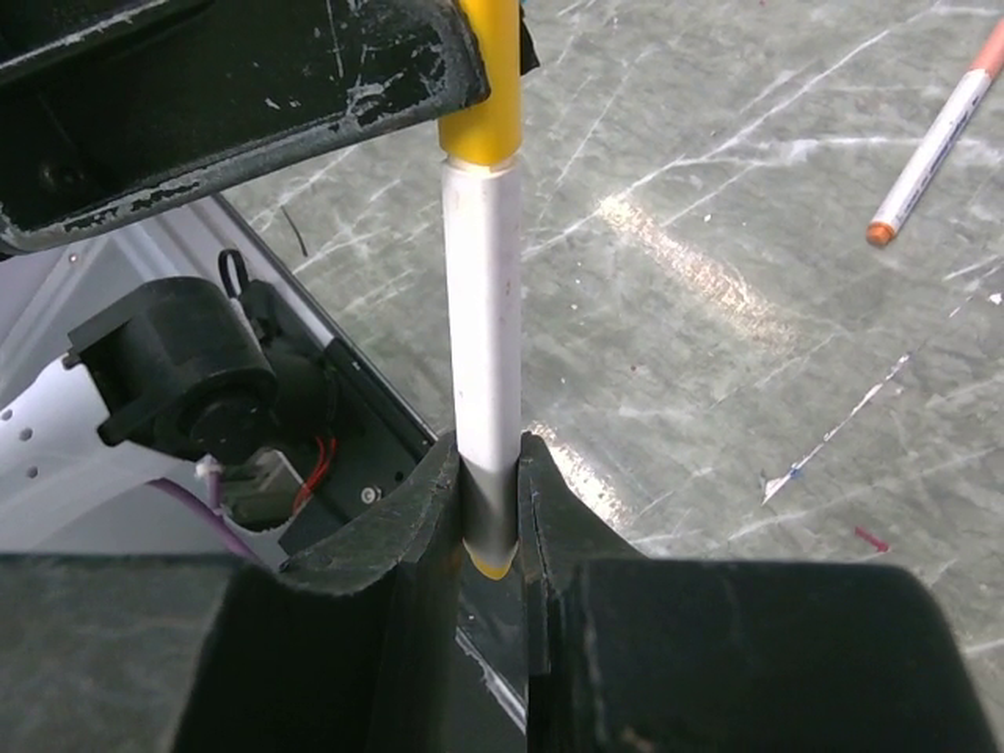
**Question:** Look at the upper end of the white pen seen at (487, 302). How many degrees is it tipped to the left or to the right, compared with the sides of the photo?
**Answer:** Left by 1°.

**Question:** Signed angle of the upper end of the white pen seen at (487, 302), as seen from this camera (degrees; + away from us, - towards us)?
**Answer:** -32

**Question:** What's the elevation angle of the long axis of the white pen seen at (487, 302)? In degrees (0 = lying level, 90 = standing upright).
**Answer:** 36°.

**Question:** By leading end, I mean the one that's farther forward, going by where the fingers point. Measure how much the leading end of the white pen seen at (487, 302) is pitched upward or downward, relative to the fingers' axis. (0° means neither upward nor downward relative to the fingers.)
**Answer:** Up by 72°.

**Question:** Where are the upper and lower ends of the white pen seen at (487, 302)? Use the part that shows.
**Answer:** (484, 0) and (490, 578)

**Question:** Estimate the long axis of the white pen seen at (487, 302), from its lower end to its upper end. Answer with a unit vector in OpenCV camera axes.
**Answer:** x=0.00, y=-0.84, z=-0.54

